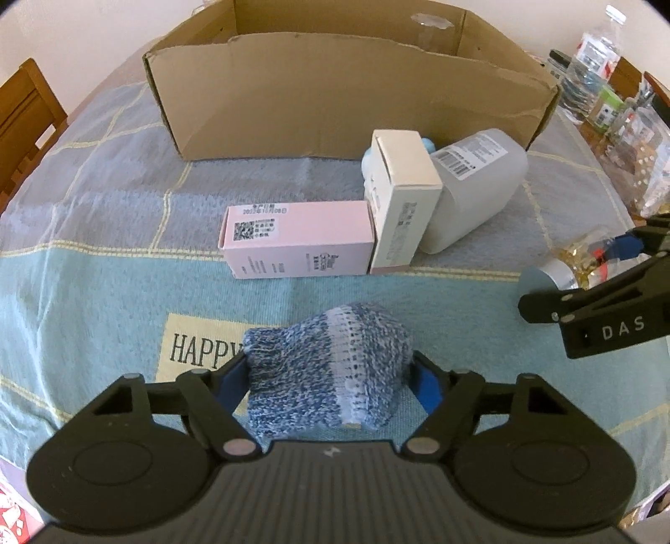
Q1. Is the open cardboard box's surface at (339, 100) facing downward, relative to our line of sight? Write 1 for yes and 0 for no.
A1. 1

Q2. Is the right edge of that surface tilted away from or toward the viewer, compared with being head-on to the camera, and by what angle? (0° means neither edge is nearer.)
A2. 2° toward

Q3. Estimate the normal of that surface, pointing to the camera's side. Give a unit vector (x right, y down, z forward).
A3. [-0.04, 0.90, -0.44]

